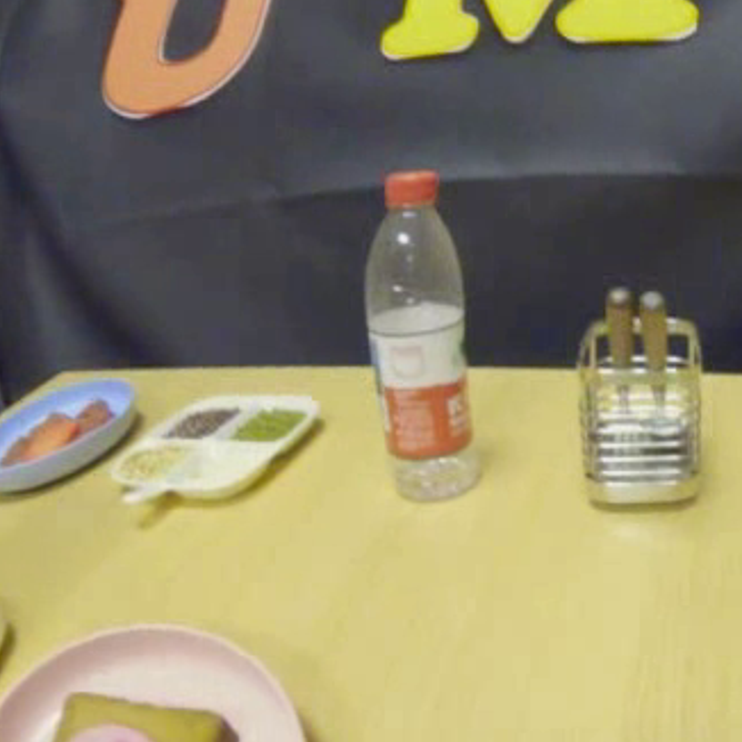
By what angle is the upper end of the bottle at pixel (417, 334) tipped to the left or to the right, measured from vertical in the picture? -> To the left by 5 degrees.
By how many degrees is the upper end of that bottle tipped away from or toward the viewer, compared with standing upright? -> Away from the viewer by 6 degrees.
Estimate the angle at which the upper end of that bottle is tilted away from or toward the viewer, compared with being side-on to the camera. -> Toward the viewer by 11 degrees.
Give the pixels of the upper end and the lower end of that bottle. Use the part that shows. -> (414, 170) and (440, 498)
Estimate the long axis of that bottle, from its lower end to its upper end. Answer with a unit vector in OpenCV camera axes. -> [-0.14, -0.97, -0.22]
